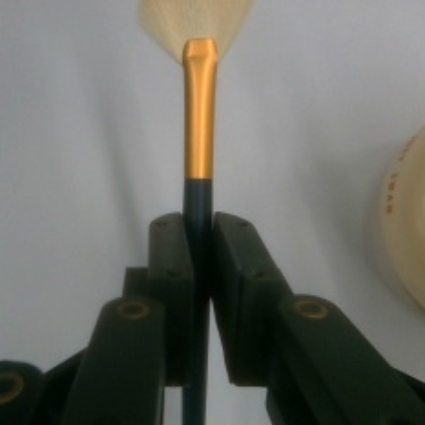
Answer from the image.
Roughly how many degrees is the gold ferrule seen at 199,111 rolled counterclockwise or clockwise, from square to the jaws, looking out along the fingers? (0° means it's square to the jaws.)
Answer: 1° counterclockwise.
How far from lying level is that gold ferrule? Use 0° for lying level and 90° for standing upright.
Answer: 19°.
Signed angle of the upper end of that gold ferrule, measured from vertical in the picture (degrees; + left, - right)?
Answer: 0
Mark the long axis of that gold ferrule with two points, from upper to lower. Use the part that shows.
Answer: 199,38 and 199,177
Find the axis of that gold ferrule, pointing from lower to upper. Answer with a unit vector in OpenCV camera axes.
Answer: [0.00, -1.00, -0.10]
